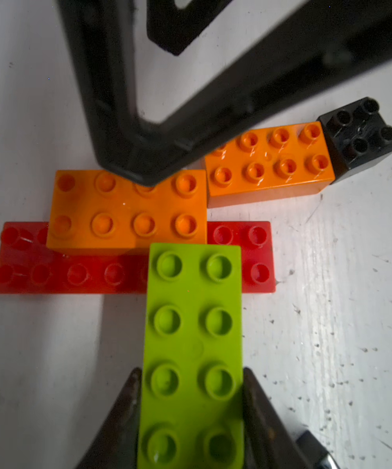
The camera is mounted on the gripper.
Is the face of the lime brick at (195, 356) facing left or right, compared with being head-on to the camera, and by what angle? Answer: right by 3°
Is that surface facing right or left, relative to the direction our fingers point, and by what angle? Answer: right by 3°
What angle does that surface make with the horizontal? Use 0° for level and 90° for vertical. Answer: 2°
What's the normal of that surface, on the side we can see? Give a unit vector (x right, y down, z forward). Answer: [0.05, -0.25, -0.97]
